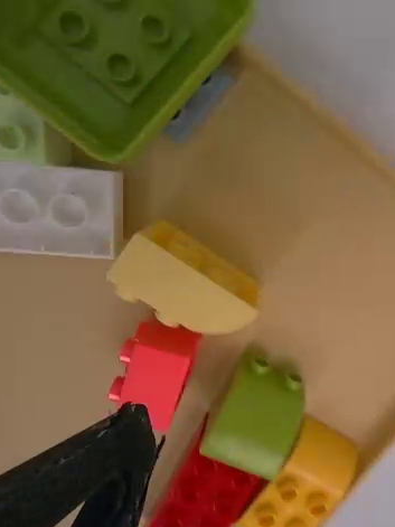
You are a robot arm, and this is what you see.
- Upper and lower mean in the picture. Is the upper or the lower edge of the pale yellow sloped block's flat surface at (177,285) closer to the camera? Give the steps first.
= Normal (right, down, forward): (-0.21, 0.21, -0.95)
Result: the upper edge
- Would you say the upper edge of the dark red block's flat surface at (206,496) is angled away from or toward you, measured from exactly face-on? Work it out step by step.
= Normal (right, down, forward): (-0.27, 0.18, -0.95)
Result: toward me
